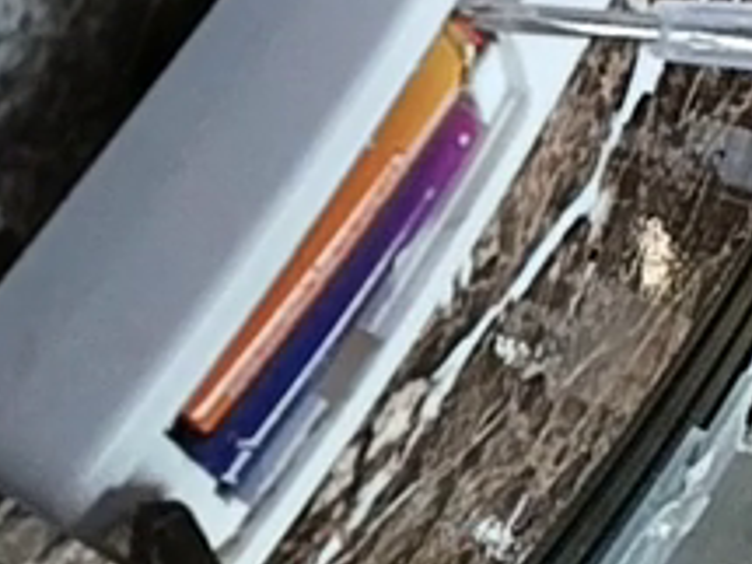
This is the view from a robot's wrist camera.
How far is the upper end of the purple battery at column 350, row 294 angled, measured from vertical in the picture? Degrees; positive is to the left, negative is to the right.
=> -35
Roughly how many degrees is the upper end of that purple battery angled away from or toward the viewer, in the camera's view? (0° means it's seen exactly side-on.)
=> away by 16°
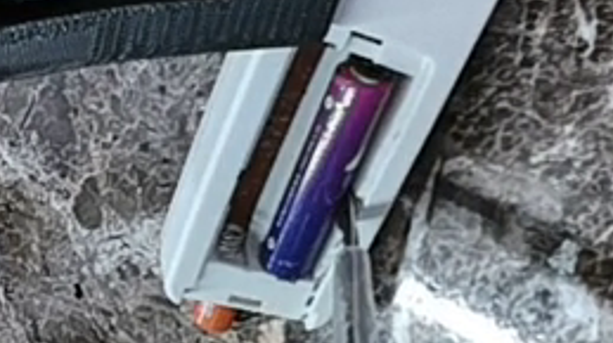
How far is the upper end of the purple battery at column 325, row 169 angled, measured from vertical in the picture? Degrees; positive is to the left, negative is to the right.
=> -23
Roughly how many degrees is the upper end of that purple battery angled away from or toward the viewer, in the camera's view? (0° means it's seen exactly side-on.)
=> toward by 23°
